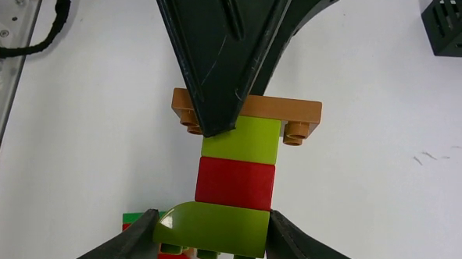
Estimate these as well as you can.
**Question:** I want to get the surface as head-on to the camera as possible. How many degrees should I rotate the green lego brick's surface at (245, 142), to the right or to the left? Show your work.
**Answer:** Normal (right, down, forward): [-0.04, -0.26, -0.96]
Result: 0 degrees

